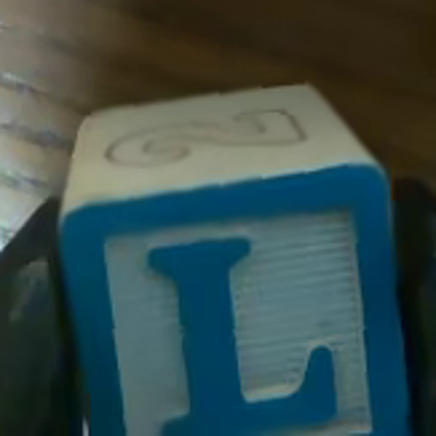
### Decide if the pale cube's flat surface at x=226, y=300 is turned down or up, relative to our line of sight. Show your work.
Normal (right, down, forward): x=0.08, y=0.30, z=-0.95
Result: down

